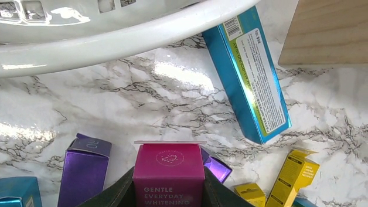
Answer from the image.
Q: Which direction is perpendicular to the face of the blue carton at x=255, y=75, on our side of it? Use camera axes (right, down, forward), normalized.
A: [0.29, 0.13, -0.95]
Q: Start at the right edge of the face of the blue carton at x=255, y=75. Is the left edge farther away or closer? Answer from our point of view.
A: closer
